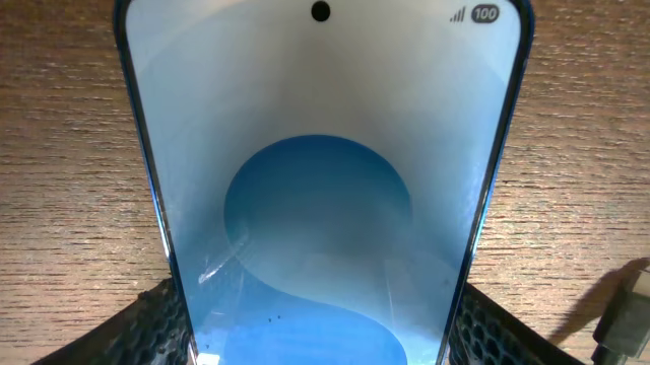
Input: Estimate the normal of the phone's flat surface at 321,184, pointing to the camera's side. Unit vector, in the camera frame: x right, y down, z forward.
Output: [0.00, 0.42, -0.91]
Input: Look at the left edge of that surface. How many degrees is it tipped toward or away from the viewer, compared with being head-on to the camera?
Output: 1 degree away
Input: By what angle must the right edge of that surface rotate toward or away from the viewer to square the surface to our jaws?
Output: 0 degrees
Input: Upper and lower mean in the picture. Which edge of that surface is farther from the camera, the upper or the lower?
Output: lower
